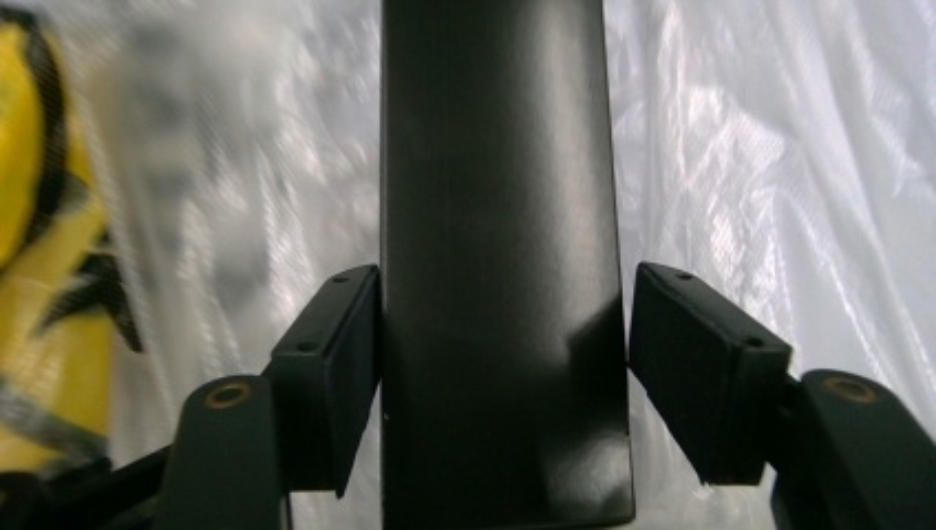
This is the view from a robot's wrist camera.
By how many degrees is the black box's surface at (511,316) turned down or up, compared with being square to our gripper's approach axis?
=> 29° up
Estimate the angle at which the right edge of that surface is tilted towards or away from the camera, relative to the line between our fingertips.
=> 2° away from the camera
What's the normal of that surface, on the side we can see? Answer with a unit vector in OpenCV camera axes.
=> [0.04, -0.20, -0.98]
